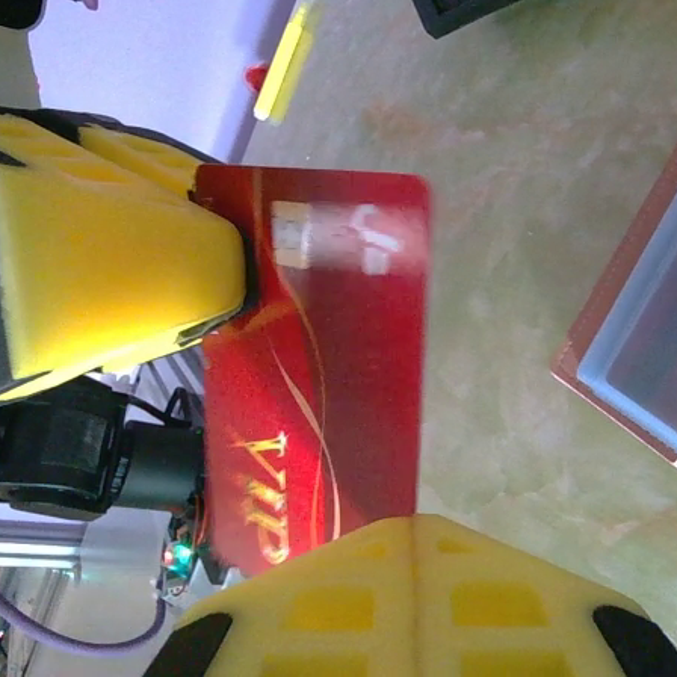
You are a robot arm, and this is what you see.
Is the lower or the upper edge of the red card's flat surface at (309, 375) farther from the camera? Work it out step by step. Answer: Normal (right, down, forward): x=-0.59, y=0.19, z=-0.78
Result: the lower edge
